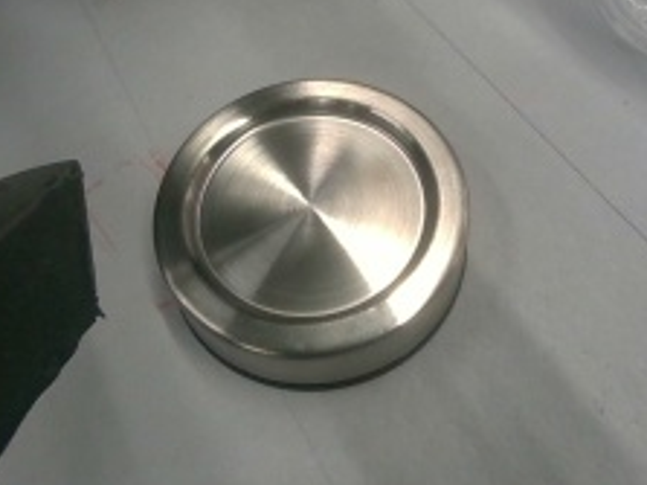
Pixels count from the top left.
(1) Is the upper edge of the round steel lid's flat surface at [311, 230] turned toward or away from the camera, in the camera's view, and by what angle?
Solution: 26° away from the camera.
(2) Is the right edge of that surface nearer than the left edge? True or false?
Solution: True.
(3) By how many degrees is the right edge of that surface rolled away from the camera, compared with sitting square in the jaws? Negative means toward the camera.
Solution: -5
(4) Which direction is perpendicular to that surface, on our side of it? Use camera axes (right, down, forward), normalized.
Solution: [-0.11, -0.42, -0.90]
